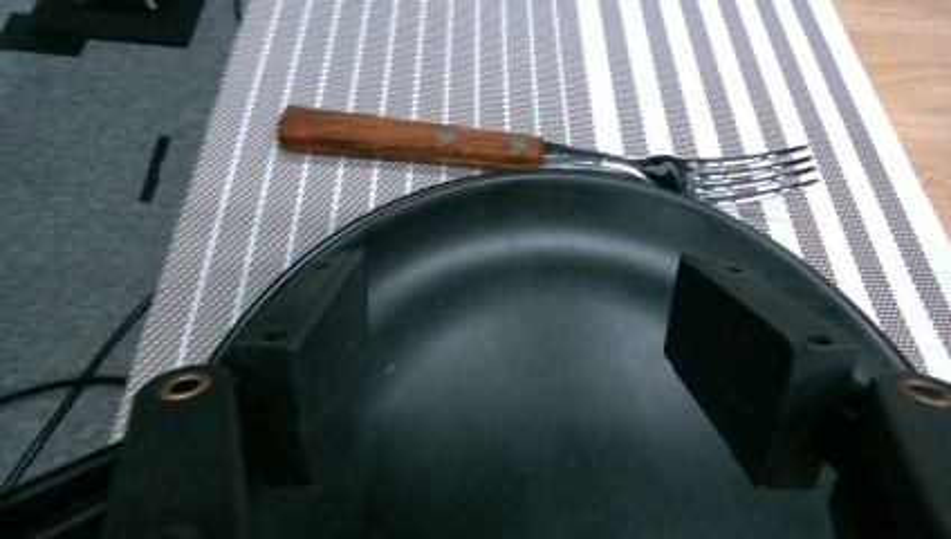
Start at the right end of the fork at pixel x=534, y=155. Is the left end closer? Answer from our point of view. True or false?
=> True.
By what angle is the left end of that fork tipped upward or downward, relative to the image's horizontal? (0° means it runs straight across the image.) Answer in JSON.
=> {"direction": "up", "degrees": 7}
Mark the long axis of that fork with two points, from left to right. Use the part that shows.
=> x=279, y=126 and x=813, y=189
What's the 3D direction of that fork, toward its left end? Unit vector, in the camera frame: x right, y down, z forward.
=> x=-0.99, y=-0.08, z=-0.14
